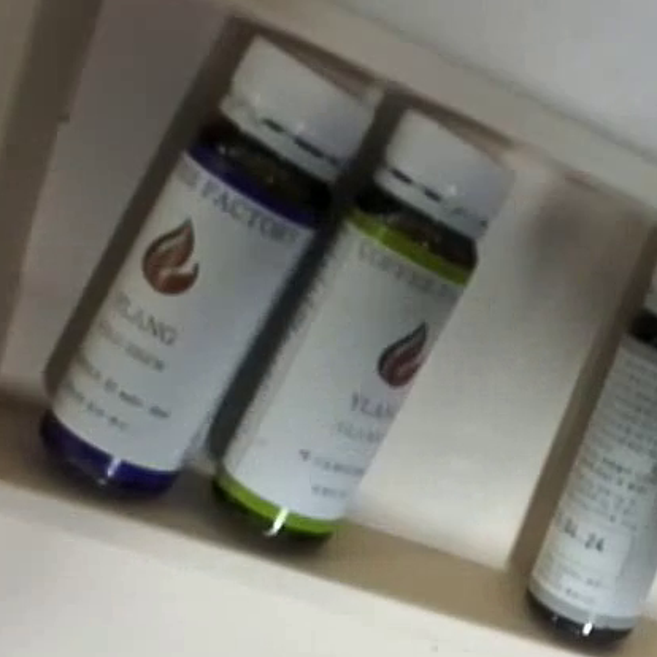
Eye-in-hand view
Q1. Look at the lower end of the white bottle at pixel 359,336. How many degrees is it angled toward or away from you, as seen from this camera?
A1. away by 10 degrees

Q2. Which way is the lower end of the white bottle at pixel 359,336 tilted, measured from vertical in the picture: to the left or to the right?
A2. left

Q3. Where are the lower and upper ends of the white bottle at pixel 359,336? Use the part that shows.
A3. 262,532 and 459,135

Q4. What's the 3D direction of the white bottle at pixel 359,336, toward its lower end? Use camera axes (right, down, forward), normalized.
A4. x=-0.44, y=0.88, z=0.17

